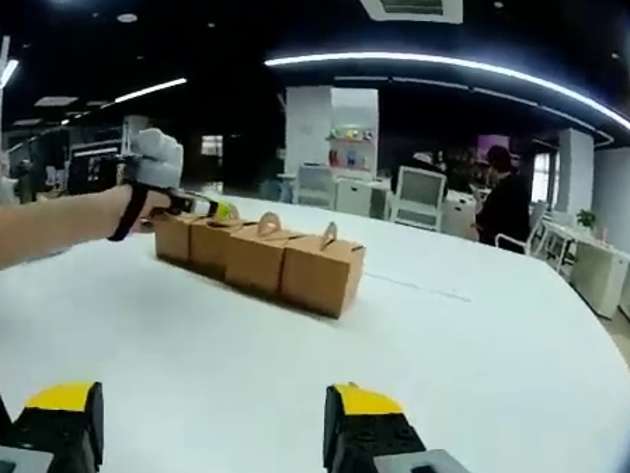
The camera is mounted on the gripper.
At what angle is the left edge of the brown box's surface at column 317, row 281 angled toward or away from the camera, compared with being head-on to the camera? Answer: Away by 22 degrees
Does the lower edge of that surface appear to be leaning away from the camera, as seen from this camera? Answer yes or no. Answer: Yes
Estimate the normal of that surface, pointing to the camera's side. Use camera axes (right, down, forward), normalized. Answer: (-0.36, 0.21, -0.91)
